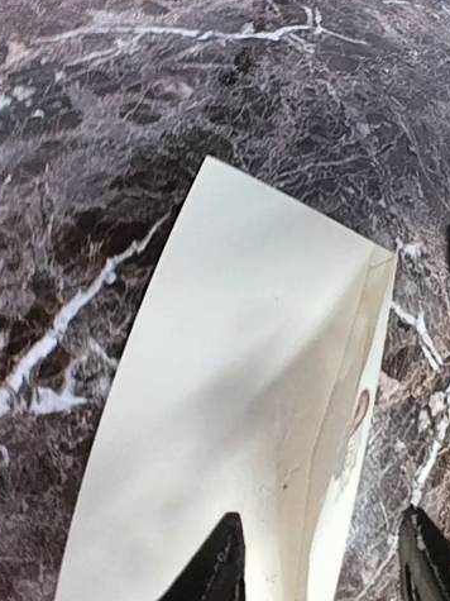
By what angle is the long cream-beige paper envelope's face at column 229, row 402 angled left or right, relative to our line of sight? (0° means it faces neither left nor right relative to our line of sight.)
Right by 18°
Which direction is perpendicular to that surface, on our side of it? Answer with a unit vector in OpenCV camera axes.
(0.31, -0.27, -0.91)
